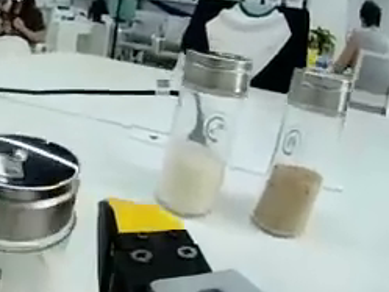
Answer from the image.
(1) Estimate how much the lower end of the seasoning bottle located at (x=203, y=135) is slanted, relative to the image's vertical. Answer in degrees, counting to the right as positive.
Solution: -12
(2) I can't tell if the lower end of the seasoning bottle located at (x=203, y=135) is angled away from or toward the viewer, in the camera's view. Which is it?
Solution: away
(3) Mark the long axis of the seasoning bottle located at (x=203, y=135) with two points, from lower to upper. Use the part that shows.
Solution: (x=181, y=215) and (x=217, y=52)
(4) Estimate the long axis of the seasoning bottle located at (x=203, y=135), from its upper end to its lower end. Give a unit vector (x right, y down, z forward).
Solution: (-0.19, 0.92, 0.33)
